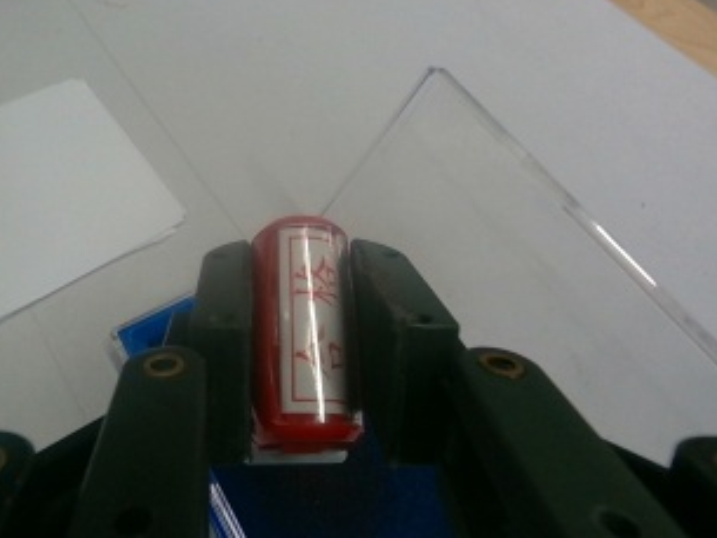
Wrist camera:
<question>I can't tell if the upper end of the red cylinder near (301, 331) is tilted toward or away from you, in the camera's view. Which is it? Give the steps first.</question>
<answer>Ends: upper (297, 217); lower (306, 452)
Axis, lower to upper (right, down, forward): x=-0.08, y=-0.93, z=0.37
Result: Away</answer>
